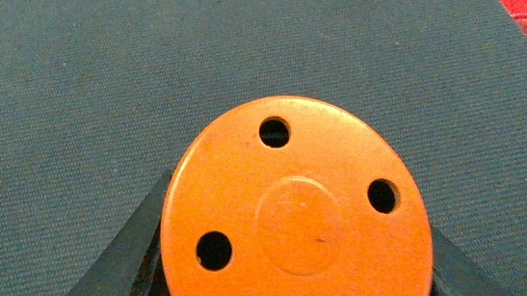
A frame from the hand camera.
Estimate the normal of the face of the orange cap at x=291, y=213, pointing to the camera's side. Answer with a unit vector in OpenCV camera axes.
x=0.10, y=-0.18, z=-0.98
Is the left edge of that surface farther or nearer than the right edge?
Nearer.
